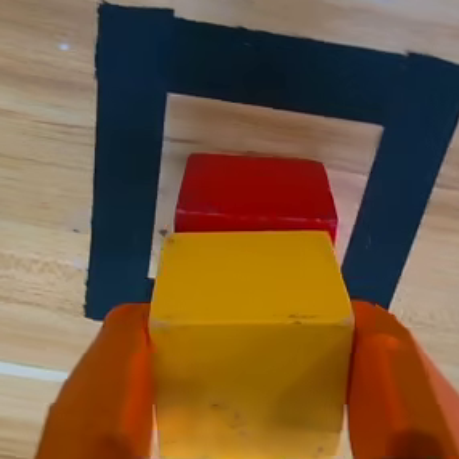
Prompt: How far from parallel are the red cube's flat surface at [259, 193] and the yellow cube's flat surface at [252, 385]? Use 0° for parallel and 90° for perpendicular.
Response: 90 deg

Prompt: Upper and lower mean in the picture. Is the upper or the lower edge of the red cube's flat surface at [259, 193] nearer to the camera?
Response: Lower

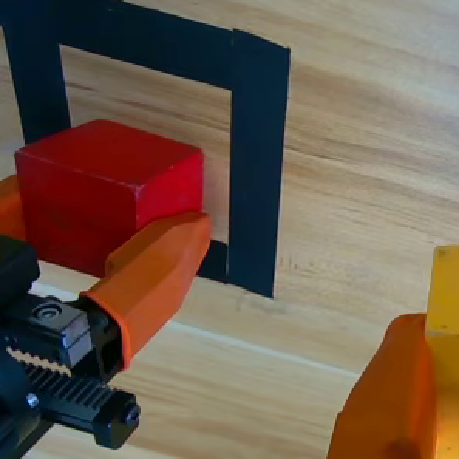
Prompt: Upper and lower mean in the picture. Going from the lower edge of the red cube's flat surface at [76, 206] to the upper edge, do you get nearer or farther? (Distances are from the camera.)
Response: Nearer

